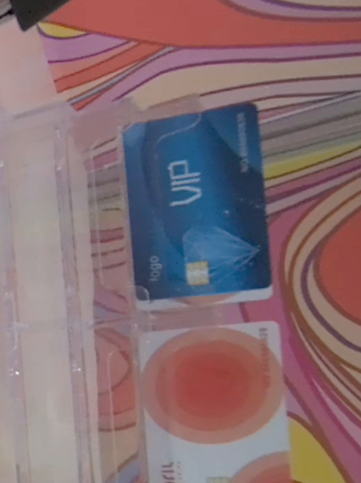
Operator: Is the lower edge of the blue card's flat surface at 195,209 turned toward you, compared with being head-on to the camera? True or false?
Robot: true
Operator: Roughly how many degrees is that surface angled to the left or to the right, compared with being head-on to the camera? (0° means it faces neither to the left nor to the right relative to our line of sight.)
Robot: to the right by 29°
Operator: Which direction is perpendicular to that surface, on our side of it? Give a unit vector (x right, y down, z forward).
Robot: (0.46, -0.23, -0.86)
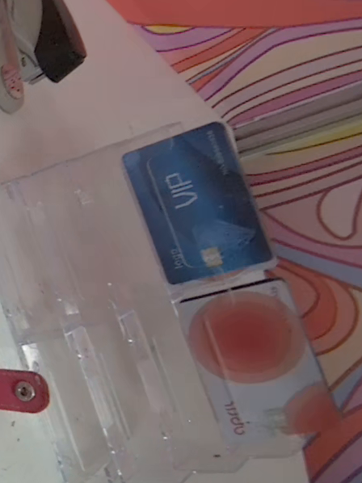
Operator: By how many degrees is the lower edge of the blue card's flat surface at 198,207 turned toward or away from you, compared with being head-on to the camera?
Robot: away from me by 1°
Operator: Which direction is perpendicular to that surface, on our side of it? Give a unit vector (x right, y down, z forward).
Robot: (0.19, 0.06, -0.98)
